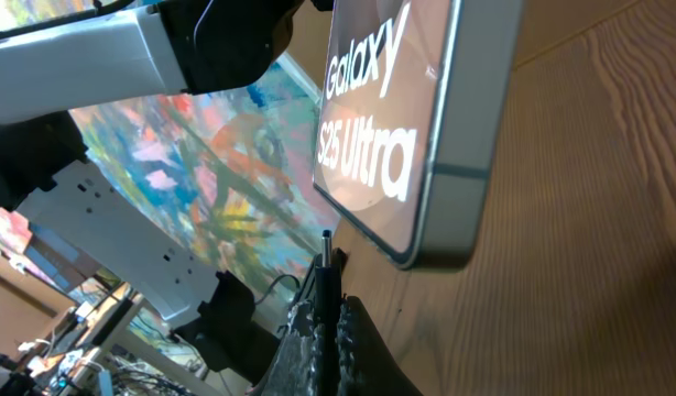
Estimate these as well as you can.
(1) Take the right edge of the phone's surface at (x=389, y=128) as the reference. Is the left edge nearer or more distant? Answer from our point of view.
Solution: more distant
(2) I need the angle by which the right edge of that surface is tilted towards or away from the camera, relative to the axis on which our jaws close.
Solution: 76 degrees towards
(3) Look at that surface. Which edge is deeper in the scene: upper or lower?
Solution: upper
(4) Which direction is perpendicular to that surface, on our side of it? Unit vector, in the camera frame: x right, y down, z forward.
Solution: [-0.96, -0.10, -0.26]
